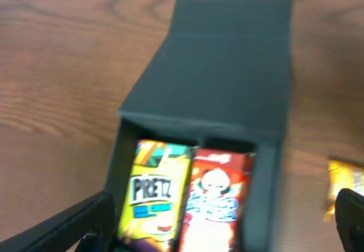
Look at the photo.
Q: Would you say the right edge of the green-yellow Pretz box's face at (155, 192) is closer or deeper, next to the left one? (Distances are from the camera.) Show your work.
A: Normal (right, down, forward): [-0.34, -0.26, -0.90]
Result: closer
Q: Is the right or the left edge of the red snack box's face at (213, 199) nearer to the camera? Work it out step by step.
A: Normal (right, down, forward): [-0.31, -0.22, -0.93]
Result: right
